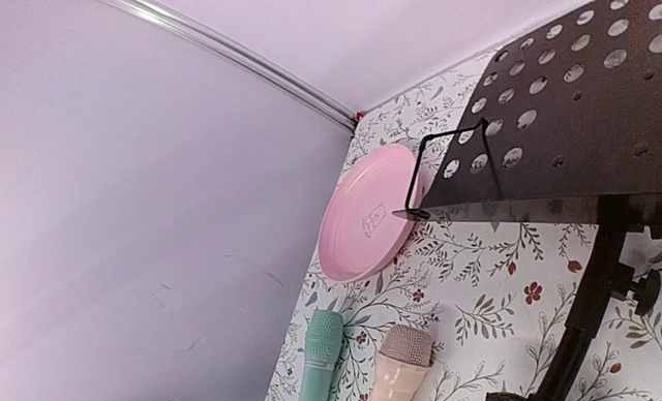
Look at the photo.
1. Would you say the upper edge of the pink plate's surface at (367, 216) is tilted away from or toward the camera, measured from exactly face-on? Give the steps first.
Normal (right, down, forward): [-0.84, -0.39, -0.38]
Result: away
